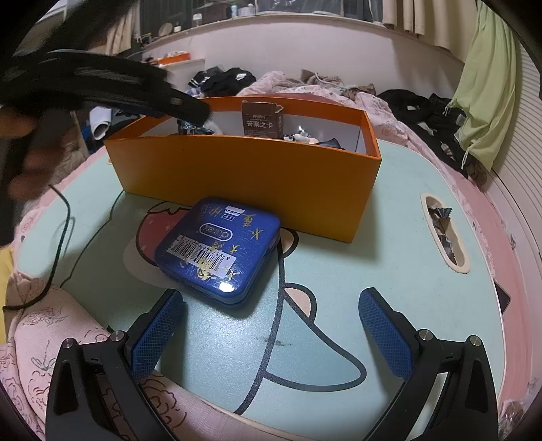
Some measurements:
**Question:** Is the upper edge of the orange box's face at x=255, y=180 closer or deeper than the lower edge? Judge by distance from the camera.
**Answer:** Closer

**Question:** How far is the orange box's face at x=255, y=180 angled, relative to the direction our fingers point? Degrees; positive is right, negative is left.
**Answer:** -21

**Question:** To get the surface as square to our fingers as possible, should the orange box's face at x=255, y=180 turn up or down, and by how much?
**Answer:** Turn it 34 degrees up

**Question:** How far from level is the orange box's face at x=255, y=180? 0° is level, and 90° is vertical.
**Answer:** 88 degrees

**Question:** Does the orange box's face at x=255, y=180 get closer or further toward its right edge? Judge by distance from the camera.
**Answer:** Closer

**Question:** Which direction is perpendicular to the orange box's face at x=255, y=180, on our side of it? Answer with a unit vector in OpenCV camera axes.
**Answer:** (-0.31, 0.69, -0.66)

